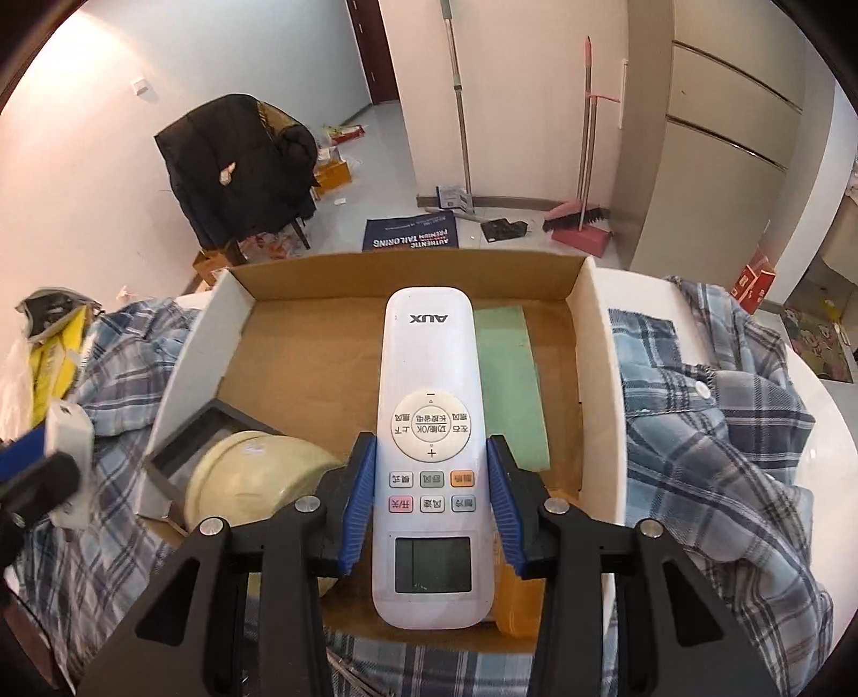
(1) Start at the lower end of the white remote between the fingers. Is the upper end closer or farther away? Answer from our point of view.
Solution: farther away
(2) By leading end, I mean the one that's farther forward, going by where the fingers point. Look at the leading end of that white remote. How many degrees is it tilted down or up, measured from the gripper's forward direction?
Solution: 46° up
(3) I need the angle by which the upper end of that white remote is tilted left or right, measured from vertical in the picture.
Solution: 0°
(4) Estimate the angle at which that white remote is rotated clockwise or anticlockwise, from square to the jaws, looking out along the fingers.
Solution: 0°
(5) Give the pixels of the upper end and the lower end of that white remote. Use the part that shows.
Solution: (430, 287) and (433, 629)
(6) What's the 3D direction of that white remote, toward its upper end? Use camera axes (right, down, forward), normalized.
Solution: (0.00, -0.86, 0.51)
